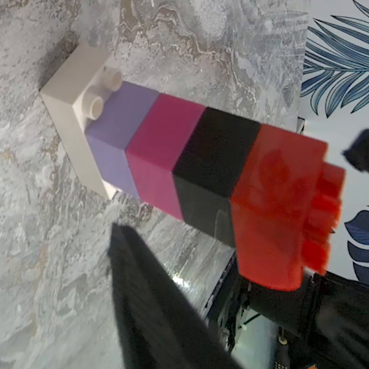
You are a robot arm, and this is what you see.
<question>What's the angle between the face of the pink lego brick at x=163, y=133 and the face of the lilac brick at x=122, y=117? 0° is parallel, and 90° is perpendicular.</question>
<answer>1°</answer>
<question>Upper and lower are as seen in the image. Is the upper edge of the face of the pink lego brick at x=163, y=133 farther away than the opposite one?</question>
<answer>Yes</answer>
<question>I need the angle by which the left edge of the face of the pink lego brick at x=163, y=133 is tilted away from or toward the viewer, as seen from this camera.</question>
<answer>7° away</answer>
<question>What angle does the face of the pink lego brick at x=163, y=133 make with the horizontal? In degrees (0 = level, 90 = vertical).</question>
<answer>86°</answer>
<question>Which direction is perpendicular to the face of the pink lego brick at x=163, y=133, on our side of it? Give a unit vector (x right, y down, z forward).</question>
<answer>(-0.05, -0.49, -0.87)</answer>
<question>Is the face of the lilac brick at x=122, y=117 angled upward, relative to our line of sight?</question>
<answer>Yes</answer>
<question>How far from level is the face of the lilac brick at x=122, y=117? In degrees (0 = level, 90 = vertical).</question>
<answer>87°</answer>
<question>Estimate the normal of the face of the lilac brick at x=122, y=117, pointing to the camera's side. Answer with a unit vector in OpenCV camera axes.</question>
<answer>(-0.06, -0.48, -0.87)</answer>
